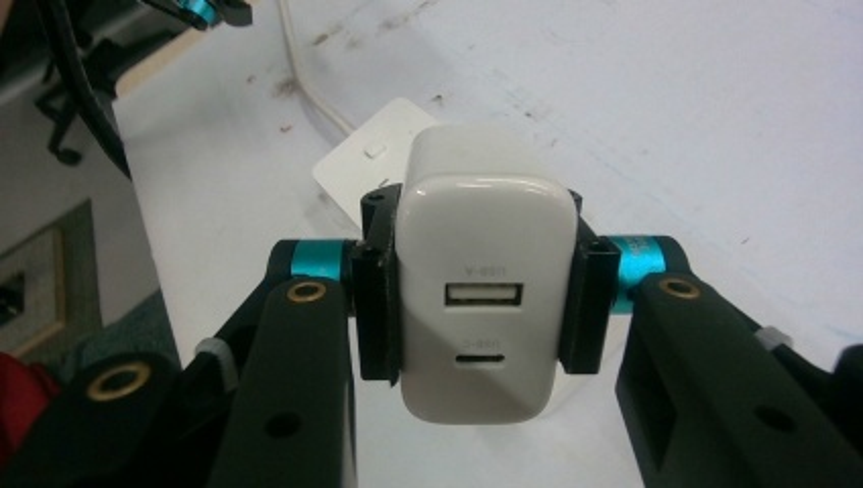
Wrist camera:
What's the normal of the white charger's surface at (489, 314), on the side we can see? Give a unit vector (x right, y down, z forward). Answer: x=-0.01, y=0.38, z=-0.93
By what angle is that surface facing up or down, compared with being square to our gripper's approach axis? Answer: 4 degrees down
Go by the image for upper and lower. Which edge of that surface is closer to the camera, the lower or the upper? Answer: the upper edge
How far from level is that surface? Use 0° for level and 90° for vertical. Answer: 53 degrees
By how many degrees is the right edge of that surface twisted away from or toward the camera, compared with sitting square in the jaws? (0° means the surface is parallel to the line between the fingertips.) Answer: 1 degree toward the camera
